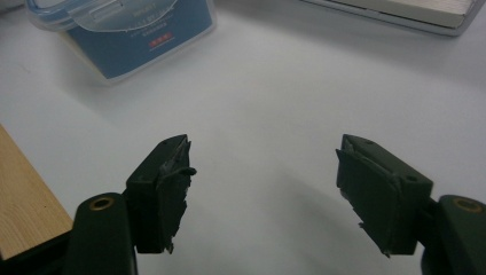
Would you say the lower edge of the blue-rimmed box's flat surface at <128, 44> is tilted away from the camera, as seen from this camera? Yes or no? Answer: yes
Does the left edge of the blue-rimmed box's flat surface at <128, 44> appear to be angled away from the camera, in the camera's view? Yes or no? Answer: no
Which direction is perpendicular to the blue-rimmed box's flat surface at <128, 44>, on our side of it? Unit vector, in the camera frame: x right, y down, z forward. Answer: x=0.53, y=0.71, z=-0.46
